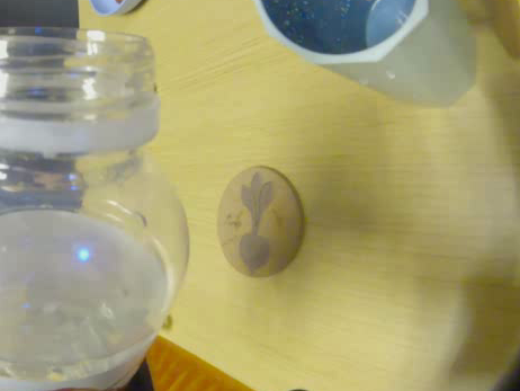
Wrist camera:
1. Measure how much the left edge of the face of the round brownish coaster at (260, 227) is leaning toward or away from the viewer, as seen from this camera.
40° away
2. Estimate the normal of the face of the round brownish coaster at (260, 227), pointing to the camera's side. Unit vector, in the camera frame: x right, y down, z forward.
x=-0.64, y=0.00, z=-0.77
